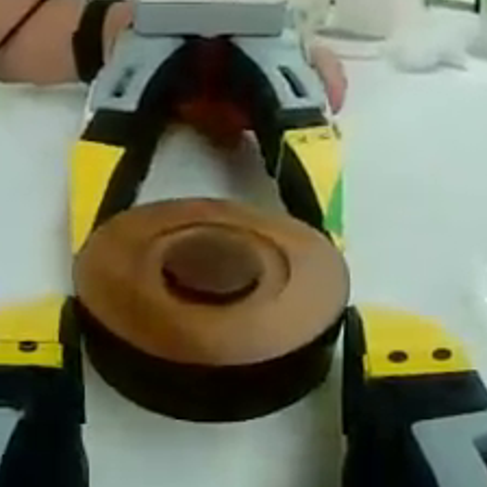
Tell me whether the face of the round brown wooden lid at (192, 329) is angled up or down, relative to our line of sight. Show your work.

Normal (right, down, forward): x=0.04, y=-0.75, z=-0.66
Result: Up.

